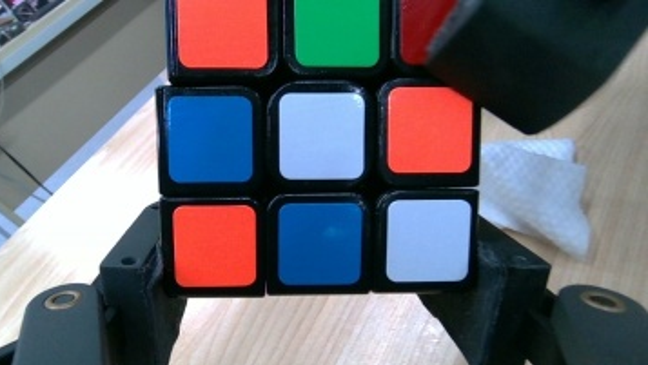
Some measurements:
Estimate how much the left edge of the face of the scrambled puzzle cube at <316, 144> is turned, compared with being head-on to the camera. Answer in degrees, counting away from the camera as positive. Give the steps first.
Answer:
Normal (right, down, forward): (0.15, 0.08, -0.99)
Result: -8
